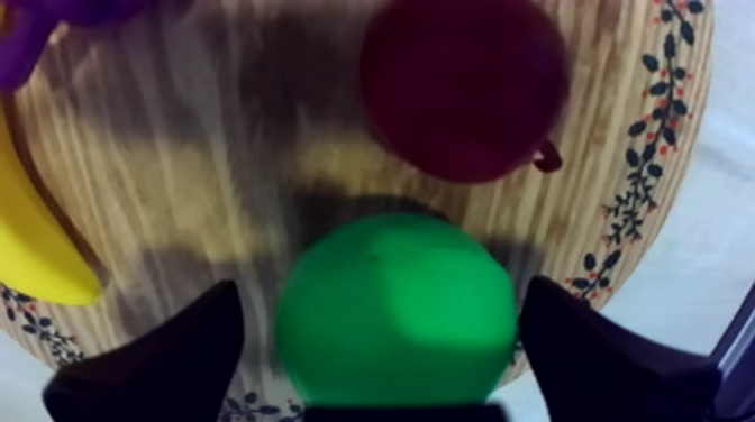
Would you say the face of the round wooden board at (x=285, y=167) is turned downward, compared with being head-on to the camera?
Yep.
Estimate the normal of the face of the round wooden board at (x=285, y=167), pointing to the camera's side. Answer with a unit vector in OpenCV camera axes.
(0.06, 0.43, -0.90)
